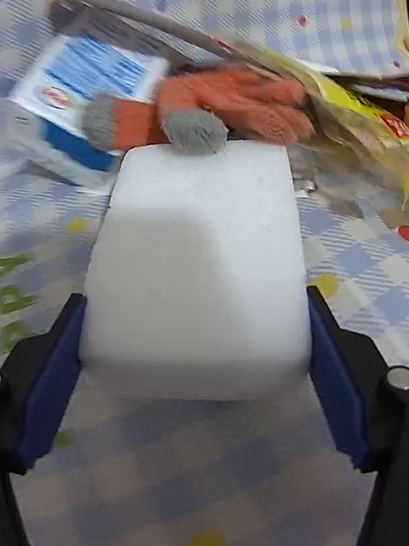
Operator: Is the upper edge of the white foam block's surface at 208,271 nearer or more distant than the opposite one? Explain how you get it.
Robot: Normal (right, down, forward): x=-0.03, y=-0.59, z=-0.80
Result: More distant
